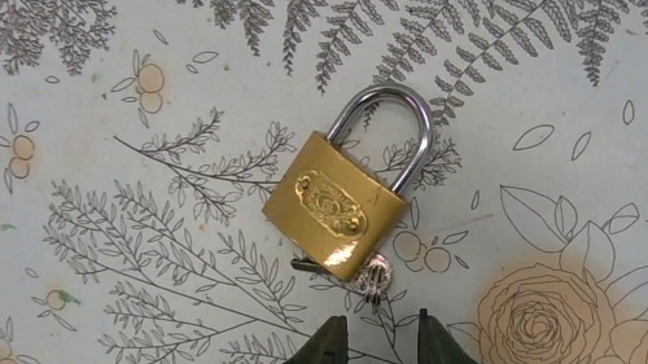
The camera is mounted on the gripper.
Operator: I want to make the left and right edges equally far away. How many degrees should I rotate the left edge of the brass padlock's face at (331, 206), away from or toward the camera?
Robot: turn it toward the camera by 18 degrees
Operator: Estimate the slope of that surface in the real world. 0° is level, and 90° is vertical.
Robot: 2 degrees
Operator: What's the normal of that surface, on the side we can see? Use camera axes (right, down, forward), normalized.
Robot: [-0.32, -0.02, -0.95]
